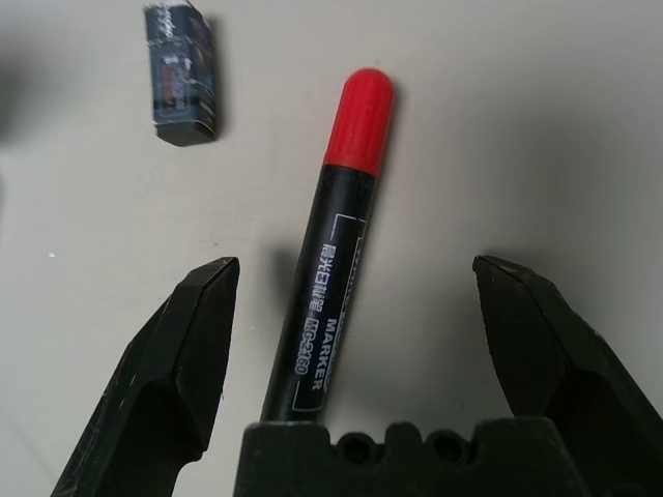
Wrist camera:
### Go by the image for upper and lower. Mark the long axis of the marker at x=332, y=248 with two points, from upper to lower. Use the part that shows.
x=375, y=69 and x=288, y=426

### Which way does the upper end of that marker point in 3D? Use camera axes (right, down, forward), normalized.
(0.24, -0.97, 0.00)

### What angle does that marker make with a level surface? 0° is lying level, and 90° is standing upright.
2 degrees

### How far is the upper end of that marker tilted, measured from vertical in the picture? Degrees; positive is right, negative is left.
14

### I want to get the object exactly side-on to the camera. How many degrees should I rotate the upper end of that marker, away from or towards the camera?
0 degrees

